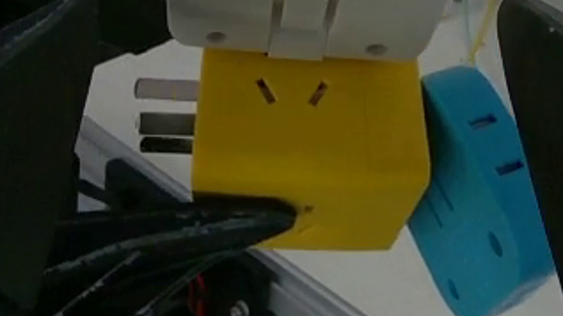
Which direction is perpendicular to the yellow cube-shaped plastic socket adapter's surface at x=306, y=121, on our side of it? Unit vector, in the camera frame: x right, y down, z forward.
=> (0.05, -0.31, -0.95)
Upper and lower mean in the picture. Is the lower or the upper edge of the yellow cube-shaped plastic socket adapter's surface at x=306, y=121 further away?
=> The upper edge.
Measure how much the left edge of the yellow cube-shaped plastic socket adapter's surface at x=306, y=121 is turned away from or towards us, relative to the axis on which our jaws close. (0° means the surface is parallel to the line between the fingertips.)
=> 4 degrees towards us.
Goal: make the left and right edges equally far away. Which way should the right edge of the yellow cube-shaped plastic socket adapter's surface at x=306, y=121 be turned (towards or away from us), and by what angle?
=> Turn it 5 degrees towards us.
